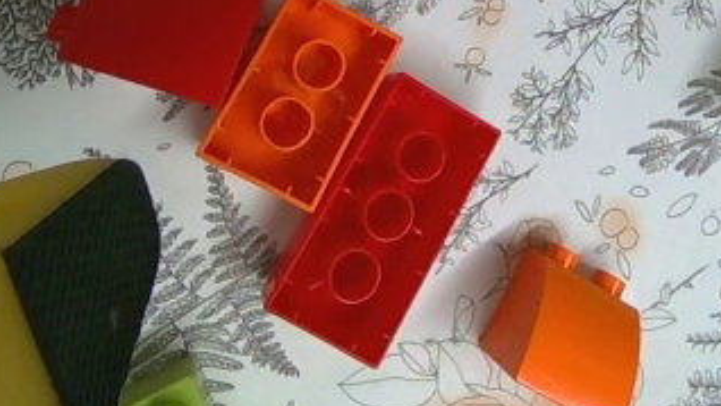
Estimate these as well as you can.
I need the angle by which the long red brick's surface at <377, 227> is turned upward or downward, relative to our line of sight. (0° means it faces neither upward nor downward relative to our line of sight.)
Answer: 5 deg downward.
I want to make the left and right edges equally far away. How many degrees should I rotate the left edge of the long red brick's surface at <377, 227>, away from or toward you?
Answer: Turn it 4 deg away from me.
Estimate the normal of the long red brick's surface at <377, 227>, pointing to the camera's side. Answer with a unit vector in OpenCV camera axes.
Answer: x=0.05, y=0.06, z=-1.00
